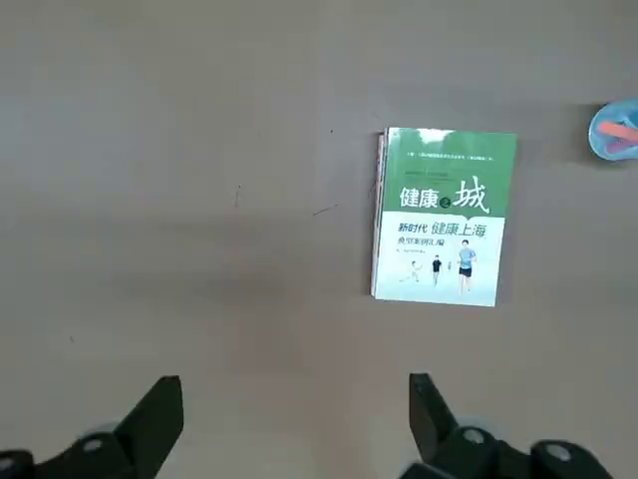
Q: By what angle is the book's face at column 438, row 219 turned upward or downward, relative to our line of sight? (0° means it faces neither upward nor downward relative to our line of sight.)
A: Down by 7 degrees.
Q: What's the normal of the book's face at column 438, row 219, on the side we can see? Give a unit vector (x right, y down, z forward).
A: [-0.01, 0.17, -0.99]
